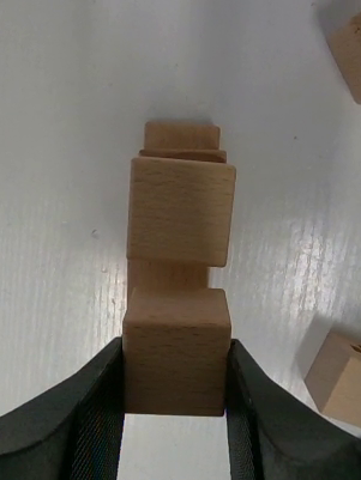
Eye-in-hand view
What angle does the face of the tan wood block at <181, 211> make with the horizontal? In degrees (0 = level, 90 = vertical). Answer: 0°
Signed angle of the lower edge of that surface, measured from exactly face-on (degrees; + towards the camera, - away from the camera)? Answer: -6
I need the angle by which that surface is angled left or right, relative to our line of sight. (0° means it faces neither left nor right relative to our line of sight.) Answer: 0°
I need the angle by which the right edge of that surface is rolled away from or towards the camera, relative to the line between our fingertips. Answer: 2° away
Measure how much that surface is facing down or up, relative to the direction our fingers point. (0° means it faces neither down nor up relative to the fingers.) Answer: 35° up
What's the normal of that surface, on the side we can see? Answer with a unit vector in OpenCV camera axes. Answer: x=-0.01, y=0.17, z=-0.99
